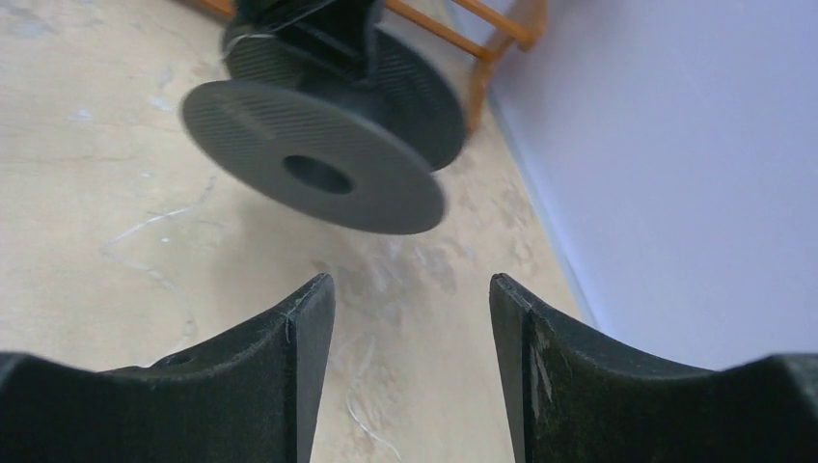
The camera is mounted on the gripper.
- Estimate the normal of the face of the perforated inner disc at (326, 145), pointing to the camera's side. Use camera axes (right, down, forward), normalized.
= [-0.27, 0.89, -0.38]
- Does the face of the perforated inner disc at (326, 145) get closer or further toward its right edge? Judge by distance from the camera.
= closer
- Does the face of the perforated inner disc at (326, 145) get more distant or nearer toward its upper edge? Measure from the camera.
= nearer
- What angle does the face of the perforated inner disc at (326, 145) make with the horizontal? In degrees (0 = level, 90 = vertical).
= 82°
